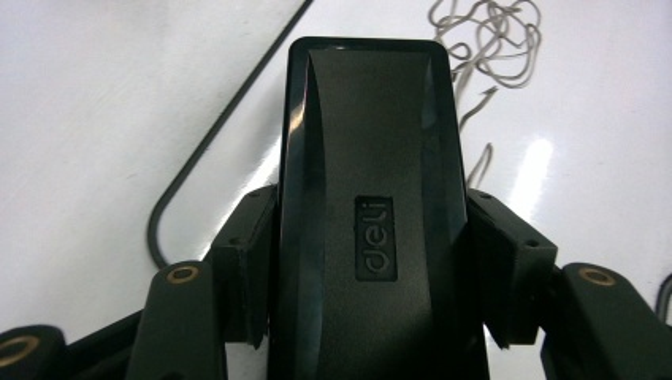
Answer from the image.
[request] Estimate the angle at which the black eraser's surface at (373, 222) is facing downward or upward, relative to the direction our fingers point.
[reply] Up by 36 degrees
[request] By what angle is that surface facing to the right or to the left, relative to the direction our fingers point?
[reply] Right by 3 degrees
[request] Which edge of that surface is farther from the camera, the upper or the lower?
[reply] Upper
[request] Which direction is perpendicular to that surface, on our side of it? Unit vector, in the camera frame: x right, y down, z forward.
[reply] (0.04, -0.30, -0.95)
